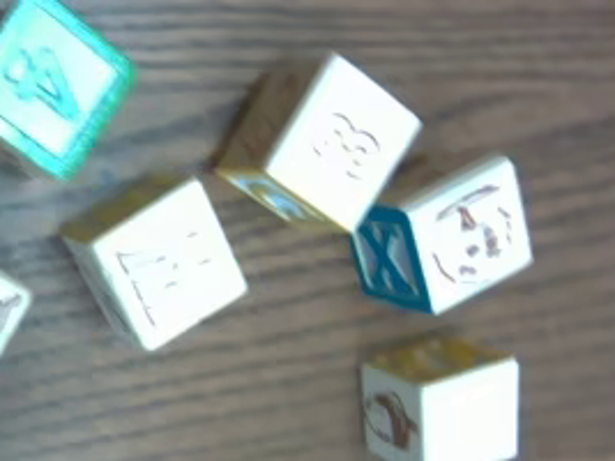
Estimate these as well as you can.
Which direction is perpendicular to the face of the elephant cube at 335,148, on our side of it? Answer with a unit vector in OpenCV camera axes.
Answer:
[0.47, 0.11, -0.87]
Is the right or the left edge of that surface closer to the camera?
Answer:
the left edge
